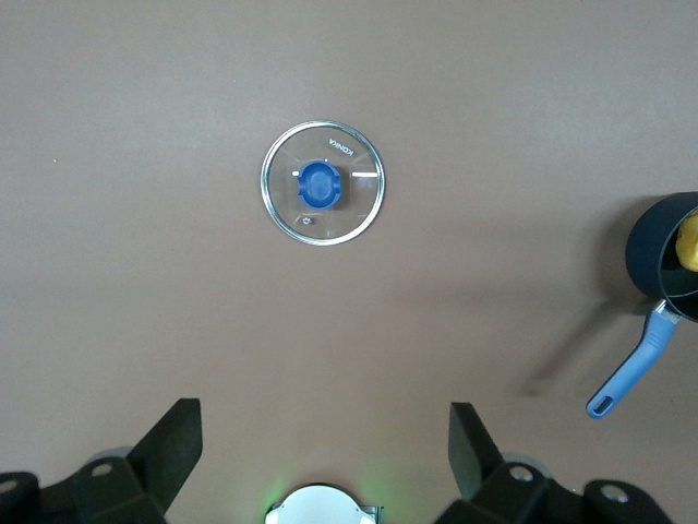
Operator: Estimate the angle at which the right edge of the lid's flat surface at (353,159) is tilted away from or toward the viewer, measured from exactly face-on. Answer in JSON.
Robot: {"direction": "toward", "degrees": 2}
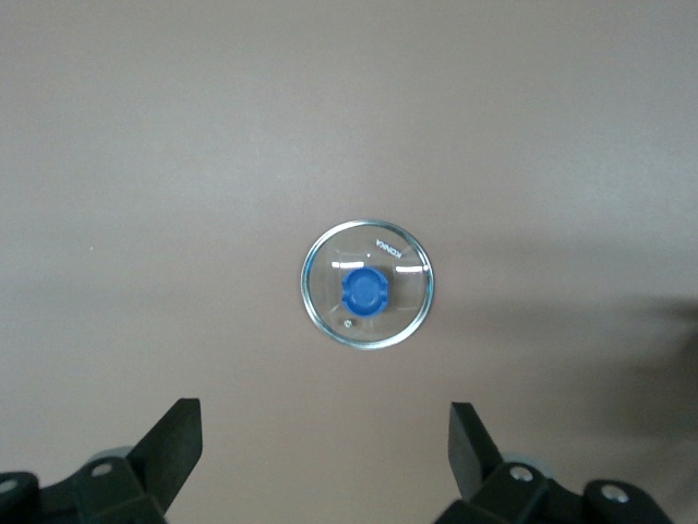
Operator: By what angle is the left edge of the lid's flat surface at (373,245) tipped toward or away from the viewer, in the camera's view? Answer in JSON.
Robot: {"direction": "away", "degrees": 2}
